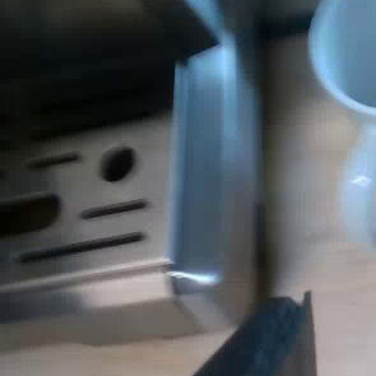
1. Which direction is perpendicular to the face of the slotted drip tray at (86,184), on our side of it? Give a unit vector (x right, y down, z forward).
(-0.45, -0.37, -0.81)
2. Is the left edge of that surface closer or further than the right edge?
Further.
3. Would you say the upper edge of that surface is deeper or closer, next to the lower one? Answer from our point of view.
Deeper.
